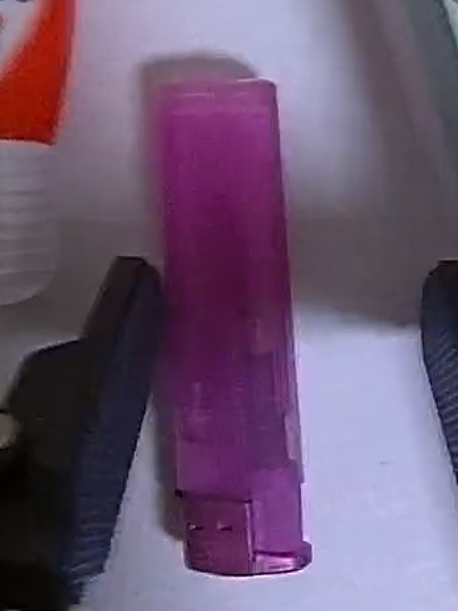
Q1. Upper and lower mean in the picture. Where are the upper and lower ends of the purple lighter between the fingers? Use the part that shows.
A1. (210,73) and (245,577)

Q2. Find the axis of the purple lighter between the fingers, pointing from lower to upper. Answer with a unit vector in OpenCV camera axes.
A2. x=-0.06, y=-1.00, z=-0.04

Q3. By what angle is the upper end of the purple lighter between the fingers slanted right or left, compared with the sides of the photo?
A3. Left by 4°.

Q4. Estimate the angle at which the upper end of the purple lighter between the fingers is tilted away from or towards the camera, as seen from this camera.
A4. Towards by 4°.

